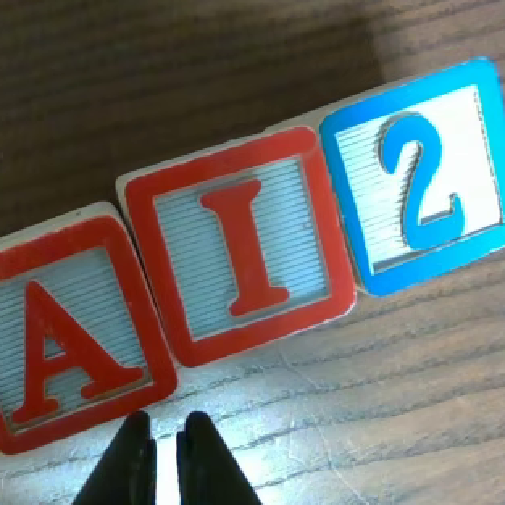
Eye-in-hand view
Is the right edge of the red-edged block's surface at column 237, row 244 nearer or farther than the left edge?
farther

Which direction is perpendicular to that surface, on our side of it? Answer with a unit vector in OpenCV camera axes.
(0.29, 0.14, -0.95)

